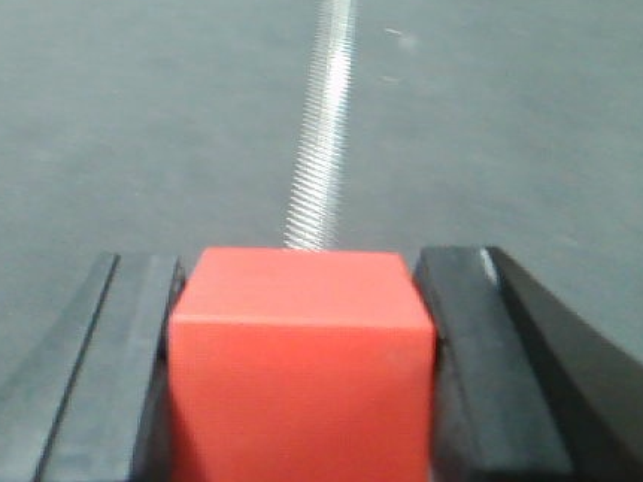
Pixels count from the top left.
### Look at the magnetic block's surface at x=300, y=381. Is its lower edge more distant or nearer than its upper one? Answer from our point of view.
More distant

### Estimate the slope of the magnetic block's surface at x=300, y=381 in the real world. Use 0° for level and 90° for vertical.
62 degrees

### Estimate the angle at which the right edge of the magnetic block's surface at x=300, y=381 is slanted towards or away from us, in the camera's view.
Away from us by 4 degrees

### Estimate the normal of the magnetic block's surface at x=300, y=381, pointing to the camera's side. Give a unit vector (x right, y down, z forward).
x=0.09, y=0.34, z=-0.94

